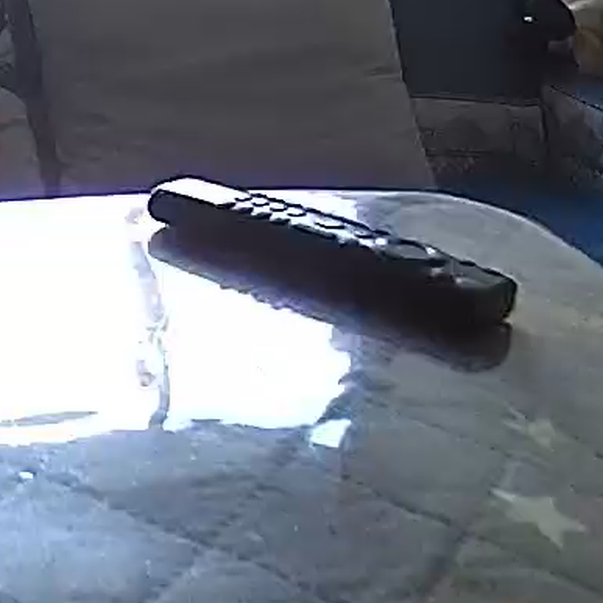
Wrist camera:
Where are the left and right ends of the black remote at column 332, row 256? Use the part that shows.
column 148, row 204 and column 511, row 317
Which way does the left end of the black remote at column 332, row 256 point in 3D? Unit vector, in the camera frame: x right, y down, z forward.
[-0.84, -0.24, 0.48]
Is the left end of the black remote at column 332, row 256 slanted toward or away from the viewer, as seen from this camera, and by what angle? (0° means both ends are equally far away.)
away by 29°
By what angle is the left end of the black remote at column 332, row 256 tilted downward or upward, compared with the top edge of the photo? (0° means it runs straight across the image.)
up by 17°
